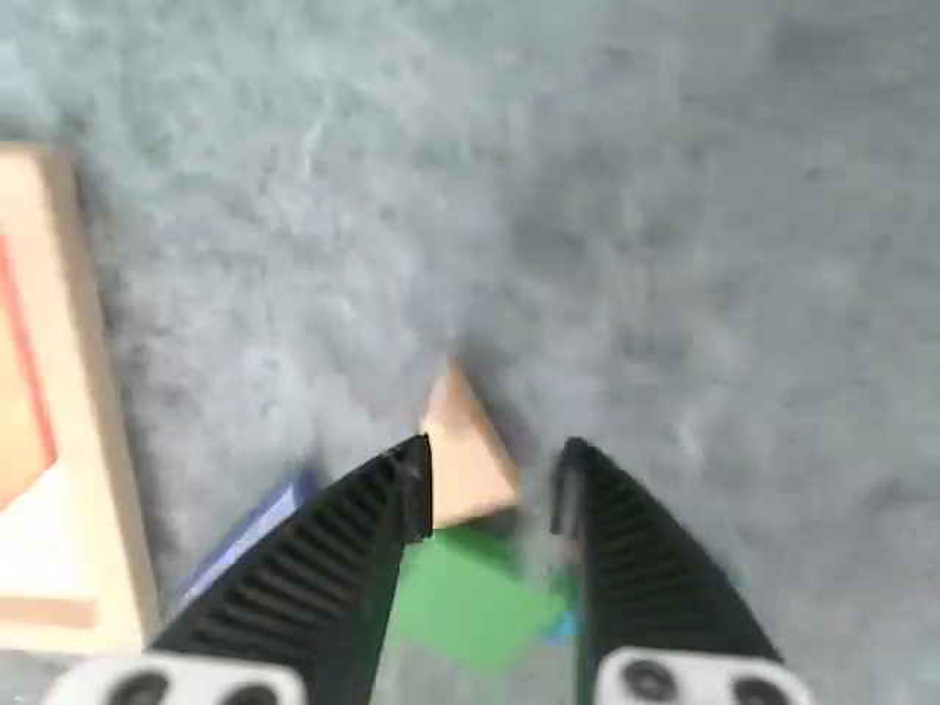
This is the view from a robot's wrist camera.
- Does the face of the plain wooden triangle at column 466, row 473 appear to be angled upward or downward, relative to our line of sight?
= down
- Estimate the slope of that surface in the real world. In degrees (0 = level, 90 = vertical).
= 3°
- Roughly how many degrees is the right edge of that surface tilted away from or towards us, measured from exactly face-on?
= towards by 4°
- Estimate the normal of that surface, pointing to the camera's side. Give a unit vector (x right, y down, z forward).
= [-0.05, 0.43, -0.90]
